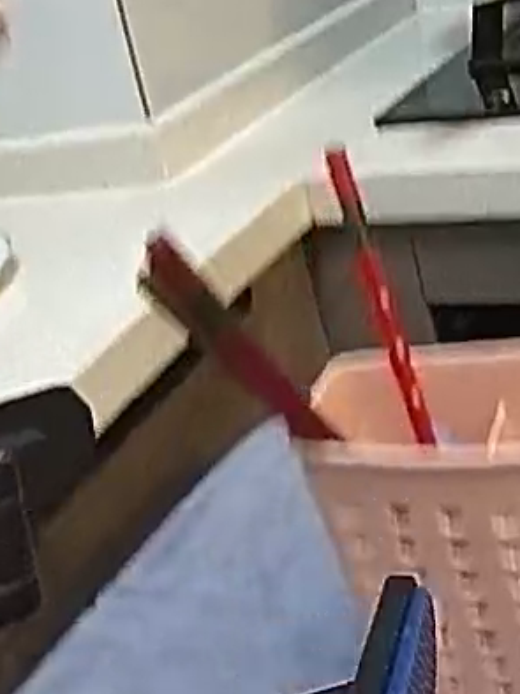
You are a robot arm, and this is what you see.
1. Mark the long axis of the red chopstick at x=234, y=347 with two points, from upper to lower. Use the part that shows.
x=139, y=247 and x=331, y=445
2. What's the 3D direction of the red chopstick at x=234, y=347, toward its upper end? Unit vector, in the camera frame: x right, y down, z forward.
x=-0.64, y=-0.66, z=-0.39
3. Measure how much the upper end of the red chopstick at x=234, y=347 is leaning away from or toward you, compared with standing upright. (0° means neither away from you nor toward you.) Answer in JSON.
{"direction": "none", "degrees": 0}
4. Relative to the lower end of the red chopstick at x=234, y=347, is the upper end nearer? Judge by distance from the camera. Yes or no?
yes
